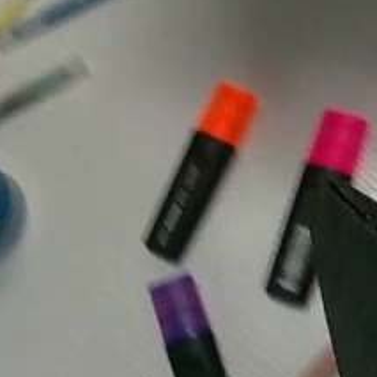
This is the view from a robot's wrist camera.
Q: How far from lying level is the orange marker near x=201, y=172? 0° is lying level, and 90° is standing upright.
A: 1 degree.
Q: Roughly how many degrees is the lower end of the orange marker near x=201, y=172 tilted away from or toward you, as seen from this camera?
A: Toward by 5 degrees.
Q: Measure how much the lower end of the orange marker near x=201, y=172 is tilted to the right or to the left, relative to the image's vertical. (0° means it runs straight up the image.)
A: Left by 28 degrees.
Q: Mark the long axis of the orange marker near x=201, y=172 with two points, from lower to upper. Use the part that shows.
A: x=157, y=255 and x=244, y=89
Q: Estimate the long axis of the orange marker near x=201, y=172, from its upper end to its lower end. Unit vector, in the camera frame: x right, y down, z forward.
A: [-0.47, 0.88, -0.06]
